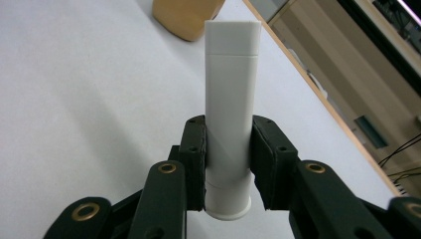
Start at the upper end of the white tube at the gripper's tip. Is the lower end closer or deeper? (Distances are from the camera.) deeper
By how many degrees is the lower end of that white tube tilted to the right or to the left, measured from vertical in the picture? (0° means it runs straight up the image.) 2 degrees left
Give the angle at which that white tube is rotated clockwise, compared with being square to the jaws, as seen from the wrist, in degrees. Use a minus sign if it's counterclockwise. 0
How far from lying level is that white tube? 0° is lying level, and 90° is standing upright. 42 degrees
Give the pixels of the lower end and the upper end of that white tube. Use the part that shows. (225, 220) and (233, 21)
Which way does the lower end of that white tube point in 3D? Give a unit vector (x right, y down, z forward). (-0.01, 0.95, 0.31)
